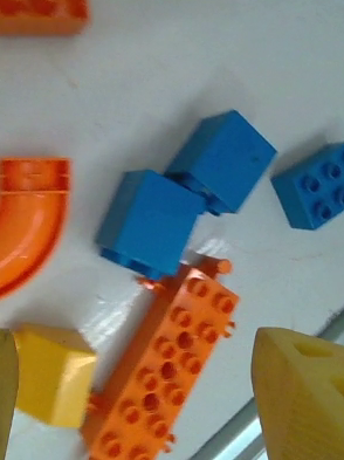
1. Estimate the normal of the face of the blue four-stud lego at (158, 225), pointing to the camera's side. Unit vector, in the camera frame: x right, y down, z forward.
x=0.43, y=0.08, z=-0.90
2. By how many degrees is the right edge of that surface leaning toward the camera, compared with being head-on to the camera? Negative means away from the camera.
-24
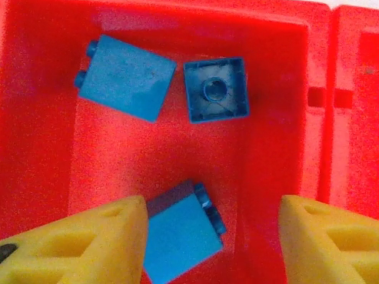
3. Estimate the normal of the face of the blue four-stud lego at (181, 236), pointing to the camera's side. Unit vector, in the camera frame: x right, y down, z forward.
x=0.06, y=0.14, z=-0.99
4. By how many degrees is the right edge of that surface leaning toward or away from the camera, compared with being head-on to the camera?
3 deg away from the camera
